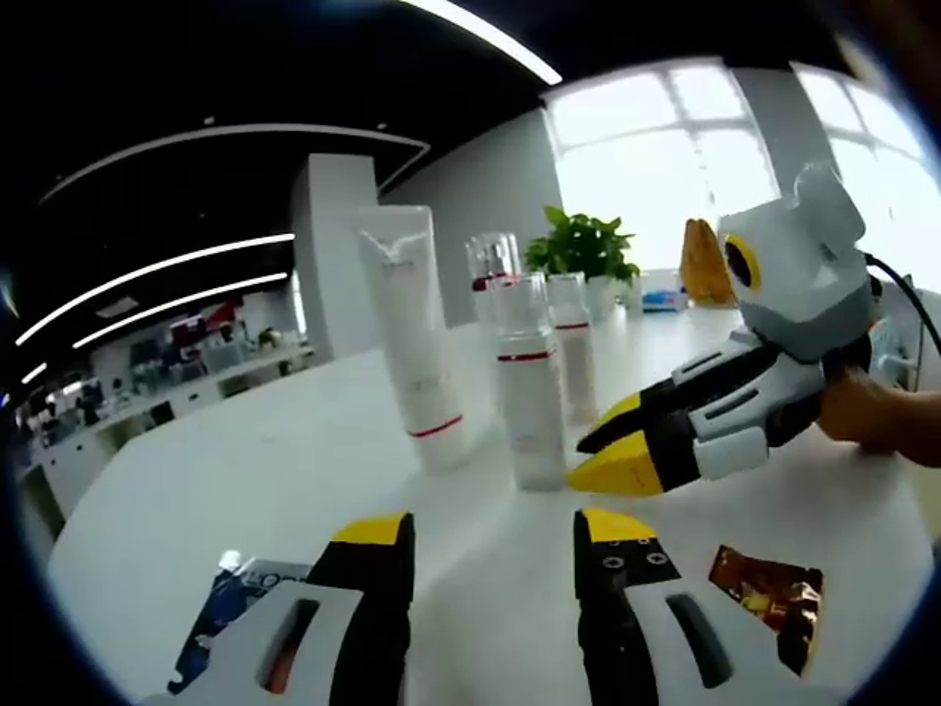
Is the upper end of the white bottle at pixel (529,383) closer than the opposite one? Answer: yes
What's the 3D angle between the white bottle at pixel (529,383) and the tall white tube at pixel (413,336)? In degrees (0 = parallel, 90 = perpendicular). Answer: 3°
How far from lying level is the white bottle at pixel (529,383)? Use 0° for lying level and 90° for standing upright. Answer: 87°
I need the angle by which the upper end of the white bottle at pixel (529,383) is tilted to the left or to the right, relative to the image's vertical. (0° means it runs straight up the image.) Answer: to the left by 6°
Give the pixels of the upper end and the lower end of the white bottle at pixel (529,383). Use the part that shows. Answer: (515,276) and (540,491)
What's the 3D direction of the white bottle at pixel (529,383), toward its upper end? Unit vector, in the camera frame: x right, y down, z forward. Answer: x=-0.15, y=-0.98, z=-0.13
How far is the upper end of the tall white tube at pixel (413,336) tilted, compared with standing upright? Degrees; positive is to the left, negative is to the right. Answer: 1
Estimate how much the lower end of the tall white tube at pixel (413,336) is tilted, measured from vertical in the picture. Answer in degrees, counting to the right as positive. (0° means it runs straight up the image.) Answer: 12
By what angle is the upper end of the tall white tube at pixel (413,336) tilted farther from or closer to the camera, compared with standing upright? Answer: farther from the camera by 1°
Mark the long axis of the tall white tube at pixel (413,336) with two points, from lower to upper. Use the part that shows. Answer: (445,468) and (390,203)
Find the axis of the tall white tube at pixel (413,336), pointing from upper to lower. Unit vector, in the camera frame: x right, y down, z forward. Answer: x=0.18, y=0.97, z=0.16
